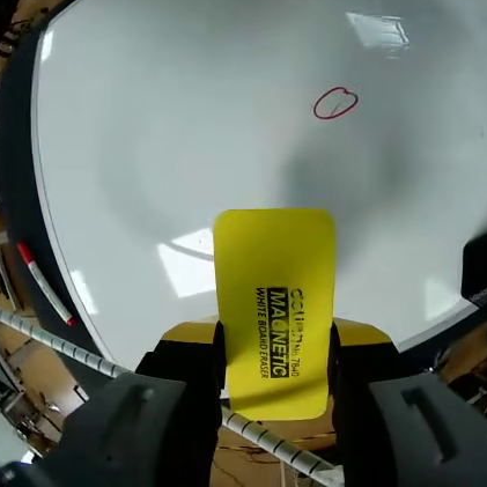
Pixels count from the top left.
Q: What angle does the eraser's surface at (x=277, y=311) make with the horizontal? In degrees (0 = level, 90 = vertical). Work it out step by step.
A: Normal (right, down, forward): (-0.14, 0.09, -0.99)
Up: (-0.11, 0.26, -0.96)
Result: 10°
